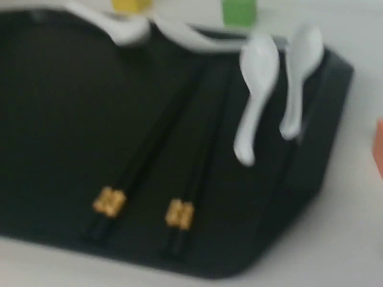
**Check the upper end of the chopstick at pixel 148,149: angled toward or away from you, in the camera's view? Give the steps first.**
Ends: upper 203,67; lower 87,240
Axis, lower to upper (right, down, forward): (0.33, -0.63, 0.71)
Result: away from me

